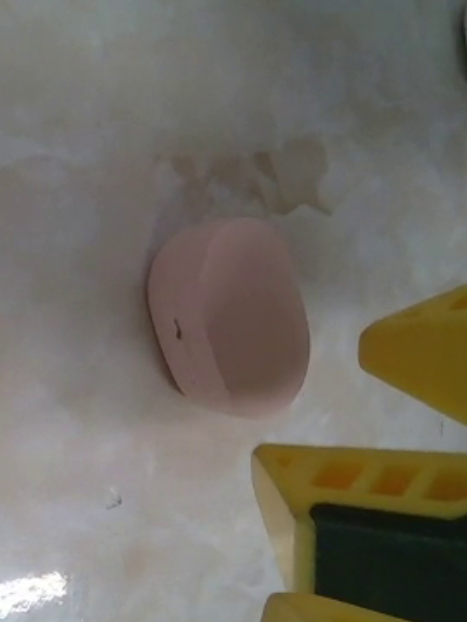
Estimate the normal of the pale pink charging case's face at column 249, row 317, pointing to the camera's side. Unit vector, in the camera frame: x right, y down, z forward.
(0.75, 0.01, -0.66)

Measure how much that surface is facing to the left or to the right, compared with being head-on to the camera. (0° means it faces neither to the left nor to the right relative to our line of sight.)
Right by 50°

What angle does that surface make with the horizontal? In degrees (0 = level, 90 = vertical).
1°

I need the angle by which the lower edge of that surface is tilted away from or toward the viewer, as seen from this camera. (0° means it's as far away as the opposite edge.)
Away by 1°

